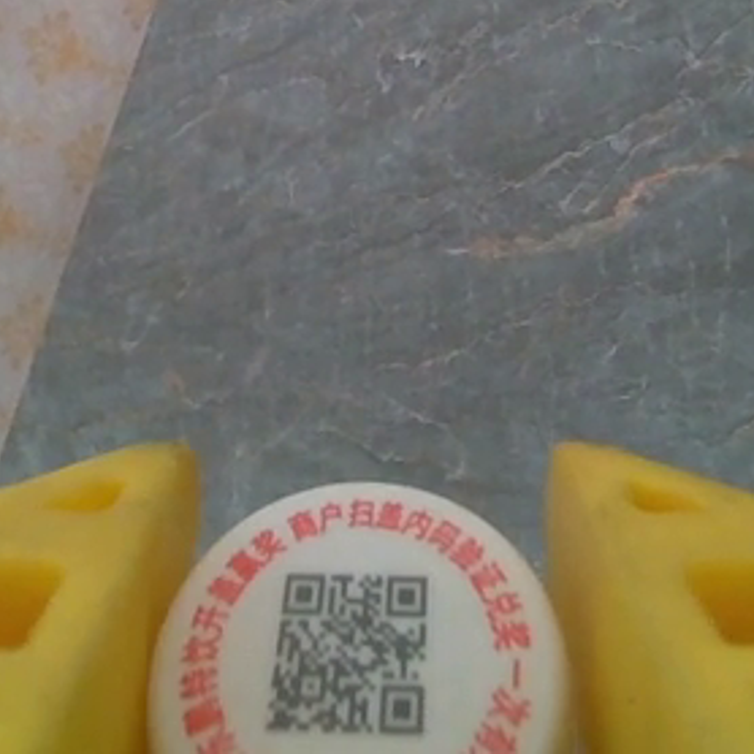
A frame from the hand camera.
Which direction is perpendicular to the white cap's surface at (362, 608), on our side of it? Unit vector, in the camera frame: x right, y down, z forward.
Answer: x=-0.02, y=-0.60, z=-0.80
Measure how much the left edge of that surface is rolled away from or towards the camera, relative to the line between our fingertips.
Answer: 1° away.
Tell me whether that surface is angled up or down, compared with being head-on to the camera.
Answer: Up.
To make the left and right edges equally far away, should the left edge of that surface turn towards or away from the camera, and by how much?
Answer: Turn it 2° towards the camera.
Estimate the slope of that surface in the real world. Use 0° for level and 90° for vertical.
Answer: 47°.
